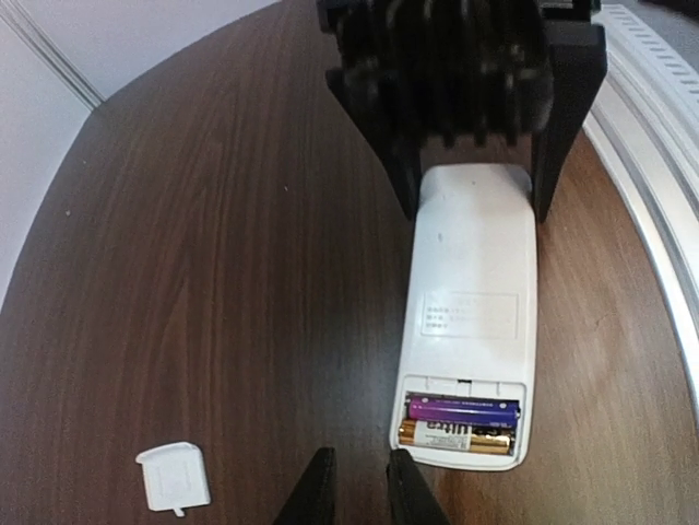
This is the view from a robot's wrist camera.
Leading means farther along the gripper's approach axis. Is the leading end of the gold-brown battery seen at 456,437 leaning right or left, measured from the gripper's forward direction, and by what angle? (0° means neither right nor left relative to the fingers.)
left by 74 degrees
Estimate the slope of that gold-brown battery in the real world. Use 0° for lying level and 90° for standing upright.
3 degrees
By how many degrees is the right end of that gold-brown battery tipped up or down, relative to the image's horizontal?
down by 5 degrees
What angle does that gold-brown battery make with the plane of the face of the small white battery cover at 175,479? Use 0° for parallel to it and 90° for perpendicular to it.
3 degrees
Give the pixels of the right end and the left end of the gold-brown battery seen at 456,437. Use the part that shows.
513,441 and 398,431
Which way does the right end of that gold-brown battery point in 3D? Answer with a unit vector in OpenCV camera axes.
x=0.94, y=0.03, z=-0.33
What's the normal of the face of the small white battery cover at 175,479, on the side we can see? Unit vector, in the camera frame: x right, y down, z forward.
x=-0.33, y=-0.45, z=-0.83
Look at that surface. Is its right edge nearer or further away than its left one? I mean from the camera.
nearer
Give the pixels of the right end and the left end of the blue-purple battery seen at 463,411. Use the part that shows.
519,414 and 407,405
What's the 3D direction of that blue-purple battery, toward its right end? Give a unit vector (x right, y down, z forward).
x=0.94, y=0.03, z=-0.33
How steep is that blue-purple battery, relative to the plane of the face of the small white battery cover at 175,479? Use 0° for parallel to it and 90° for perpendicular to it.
3 degrees
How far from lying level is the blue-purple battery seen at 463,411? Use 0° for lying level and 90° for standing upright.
3 degrees
